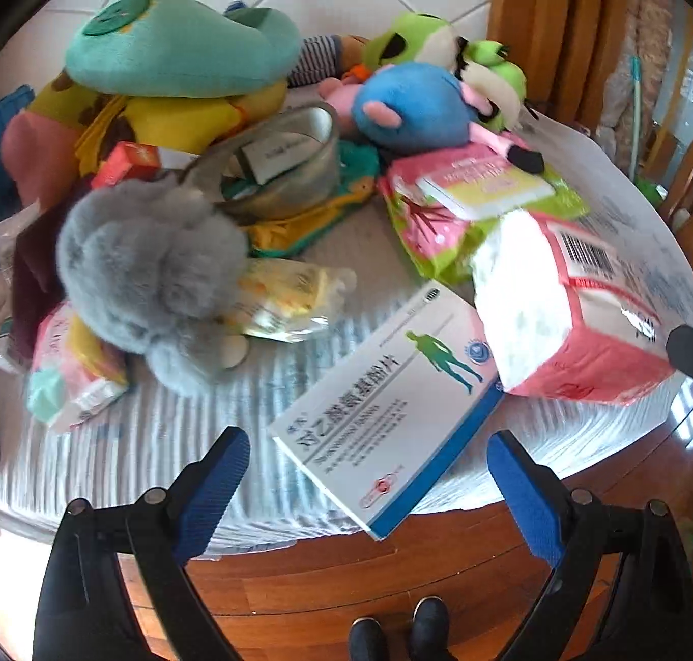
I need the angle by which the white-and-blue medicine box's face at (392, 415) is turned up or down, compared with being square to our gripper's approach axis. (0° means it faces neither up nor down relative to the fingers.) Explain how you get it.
Normal (right, down, forward): x=-0.06, y=-0.53, z=-0.85
Fingers: x=0.05, y=-0.22, z=0.97
Result: 45 degrees up.
